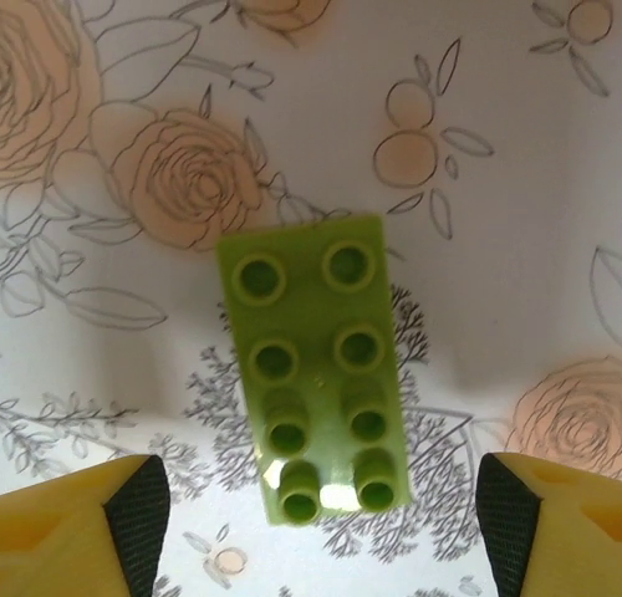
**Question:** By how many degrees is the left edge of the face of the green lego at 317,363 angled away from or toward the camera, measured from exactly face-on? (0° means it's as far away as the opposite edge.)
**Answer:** Toward by 3°

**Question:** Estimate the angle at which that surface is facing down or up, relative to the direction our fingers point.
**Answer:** Up by 11°

